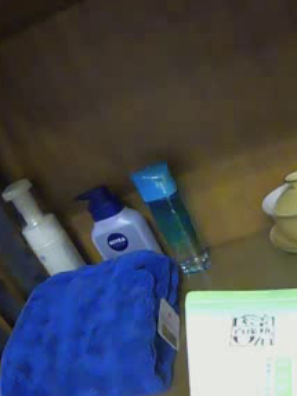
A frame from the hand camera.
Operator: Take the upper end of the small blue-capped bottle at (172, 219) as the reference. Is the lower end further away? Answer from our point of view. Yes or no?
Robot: Yes.
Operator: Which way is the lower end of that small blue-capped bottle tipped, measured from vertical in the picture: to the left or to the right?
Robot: To the right.
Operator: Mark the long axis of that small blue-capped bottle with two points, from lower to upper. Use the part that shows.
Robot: (197, 272) and (147, 166)
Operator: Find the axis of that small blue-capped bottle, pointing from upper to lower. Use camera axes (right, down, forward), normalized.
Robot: [0.37, 0.87, 0.33]
